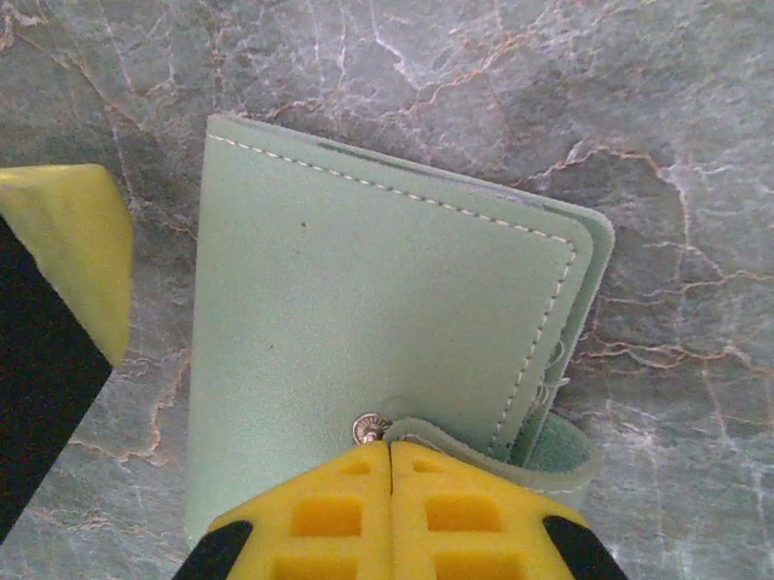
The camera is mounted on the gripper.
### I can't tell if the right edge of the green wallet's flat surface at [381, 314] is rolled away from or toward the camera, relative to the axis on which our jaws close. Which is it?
toward

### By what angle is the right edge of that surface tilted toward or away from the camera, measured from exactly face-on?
toward by 23 deg

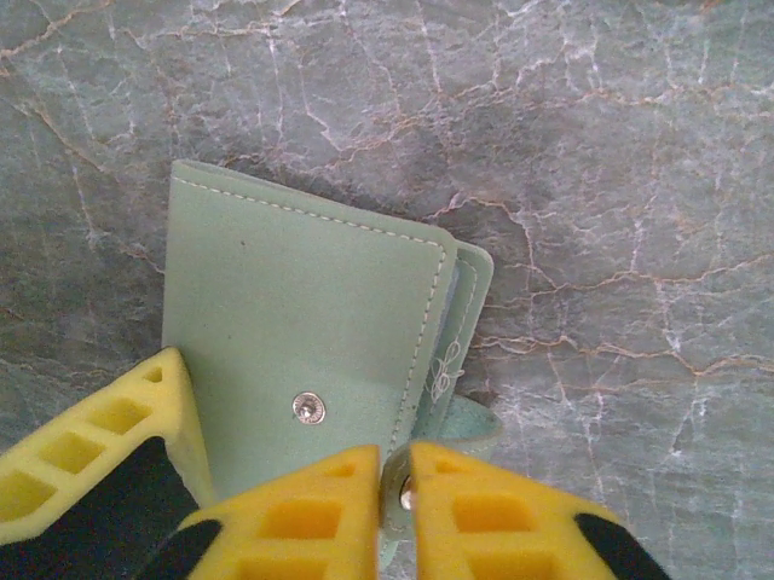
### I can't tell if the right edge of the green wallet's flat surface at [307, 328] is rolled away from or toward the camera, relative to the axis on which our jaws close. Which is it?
toward

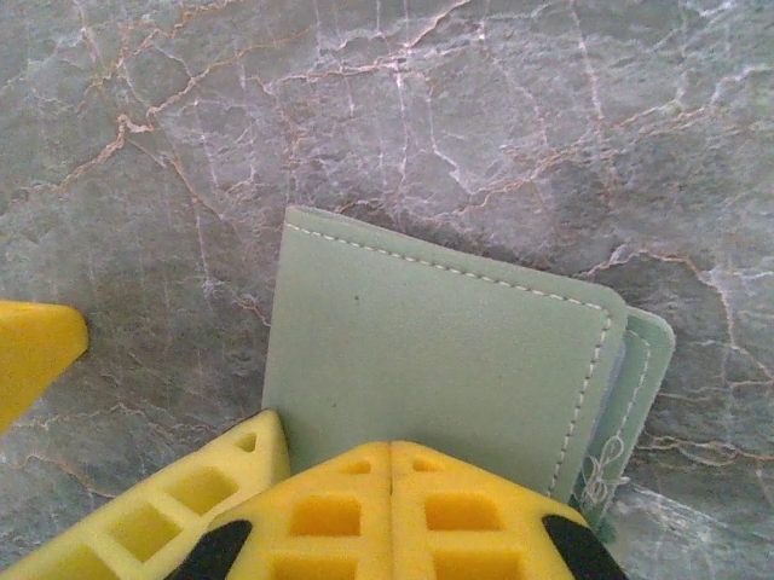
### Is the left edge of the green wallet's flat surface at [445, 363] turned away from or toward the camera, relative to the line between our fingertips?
away

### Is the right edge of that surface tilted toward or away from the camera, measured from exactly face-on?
toward

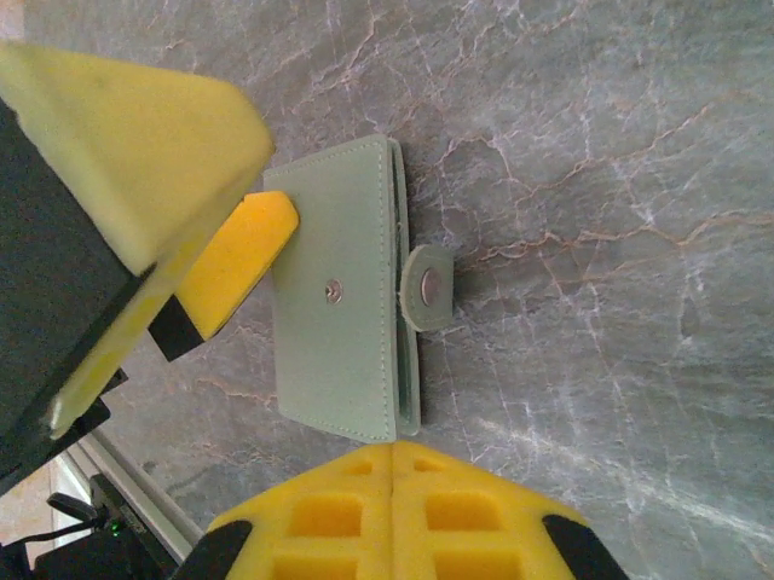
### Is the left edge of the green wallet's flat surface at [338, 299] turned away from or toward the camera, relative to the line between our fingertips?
away

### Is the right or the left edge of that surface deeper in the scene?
left

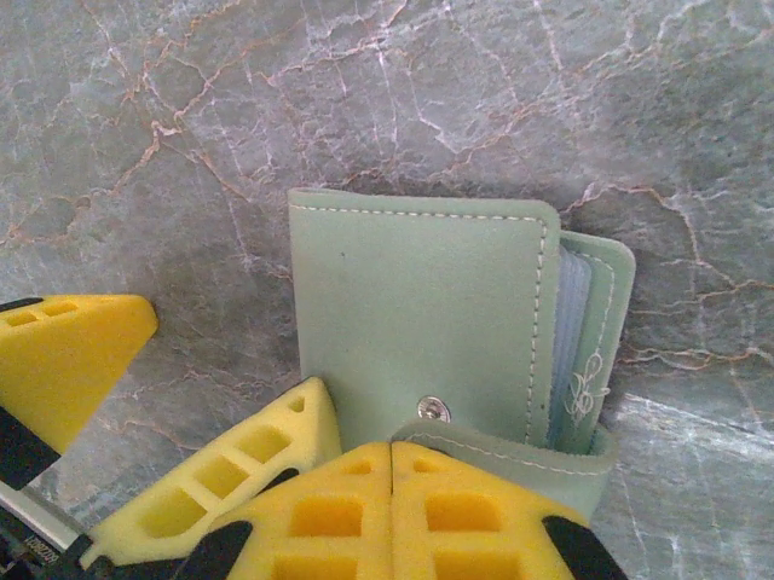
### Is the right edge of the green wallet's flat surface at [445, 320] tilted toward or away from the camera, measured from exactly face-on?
toward

